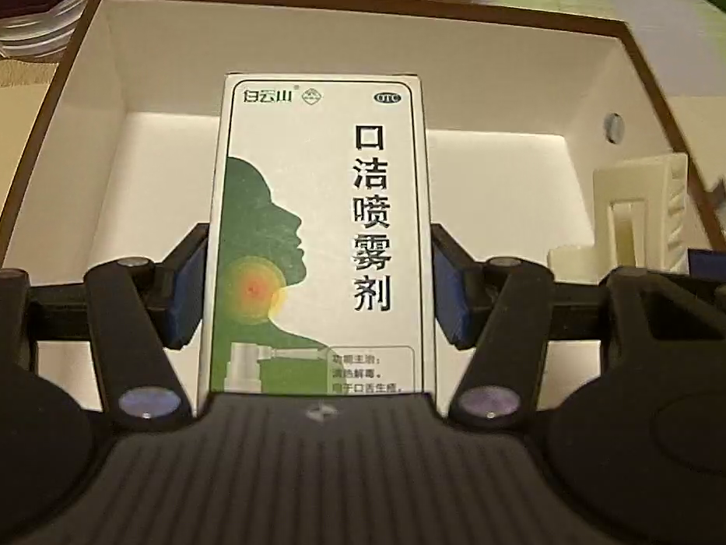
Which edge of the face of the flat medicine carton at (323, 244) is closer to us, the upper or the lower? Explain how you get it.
Normal (right, down, forward): (0.08, -0.23, -0.97)
Result: Lower.
